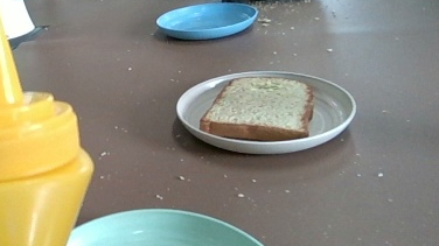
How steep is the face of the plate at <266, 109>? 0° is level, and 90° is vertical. 2 degrees.
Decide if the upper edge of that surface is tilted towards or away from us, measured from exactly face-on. Away.
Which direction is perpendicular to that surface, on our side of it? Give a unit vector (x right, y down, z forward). [-0.01, -0.88, -0.48]
